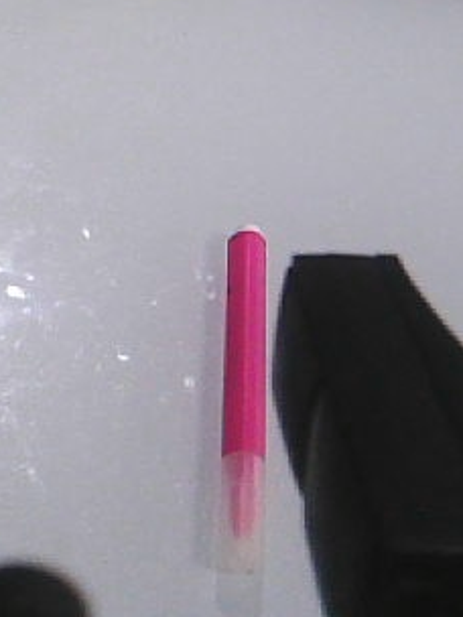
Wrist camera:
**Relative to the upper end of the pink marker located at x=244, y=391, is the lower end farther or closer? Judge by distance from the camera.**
closer

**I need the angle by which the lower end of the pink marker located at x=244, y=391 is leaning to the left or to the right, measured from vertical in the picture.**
left by 1 degree

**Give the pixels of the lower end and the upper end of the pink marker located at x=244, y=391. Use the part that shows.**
x=240, y=572 and x=248, y=228

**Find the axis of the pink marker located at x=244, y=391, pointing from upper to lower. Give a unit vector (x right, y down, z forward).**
x=-0.04, y=0.86, z=-0.51

